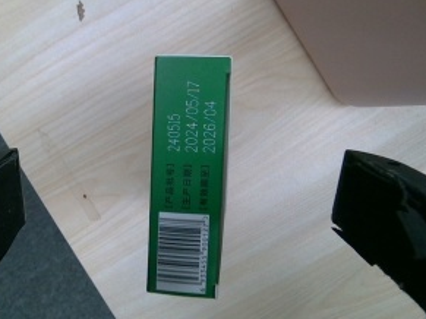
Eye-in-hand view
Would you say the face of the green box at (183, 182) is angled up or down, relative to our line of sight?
down
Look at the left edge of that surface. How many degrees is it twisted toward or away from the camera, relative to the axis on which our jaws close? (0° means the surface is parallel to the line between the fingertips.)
away by 5 deg
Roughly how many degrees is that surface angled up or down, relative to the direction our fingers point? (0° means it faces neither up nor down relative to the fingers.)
up by 14 deg
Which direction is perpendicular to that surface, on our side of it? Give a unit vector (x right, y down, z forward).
(0.10, 0.12, -0.99)
